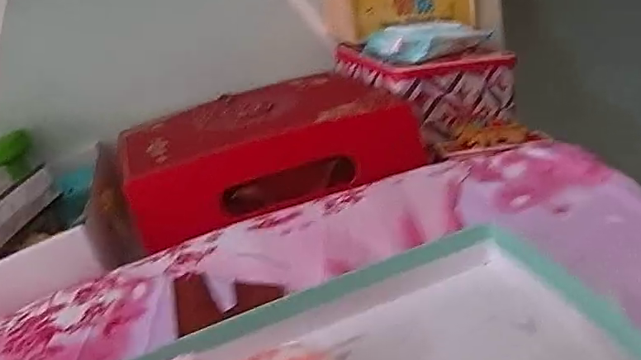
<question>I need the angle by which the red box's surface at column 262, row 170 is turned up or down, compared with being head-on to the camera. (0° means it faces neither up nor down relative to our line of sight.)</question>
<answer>1 deg up</answer>
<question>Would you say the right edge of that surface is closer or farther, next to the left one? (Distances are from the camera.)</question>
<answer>farther</answer>
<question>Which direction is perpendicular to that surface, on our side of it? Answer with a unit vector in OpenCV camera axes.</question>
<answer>[0.29, 0.00, -0.96]</answer>
